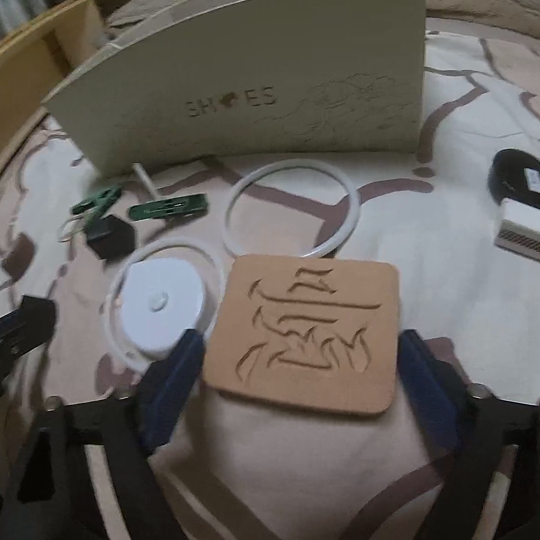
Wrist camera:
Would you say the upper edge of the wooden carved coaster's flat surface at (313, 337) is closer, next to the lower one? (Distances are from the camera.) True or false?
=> false
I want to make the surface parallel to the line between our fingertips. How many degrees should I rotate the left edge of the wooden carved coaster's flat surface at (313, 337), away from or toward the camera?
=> turn it toward the camera by 8°
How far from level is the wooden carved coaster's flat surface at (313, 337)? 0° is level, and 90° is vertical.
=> 1°
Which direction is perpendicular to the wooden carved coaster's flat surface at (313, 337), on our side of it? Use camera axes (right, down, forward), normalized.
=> [-0.23, -0.50, -0.83]
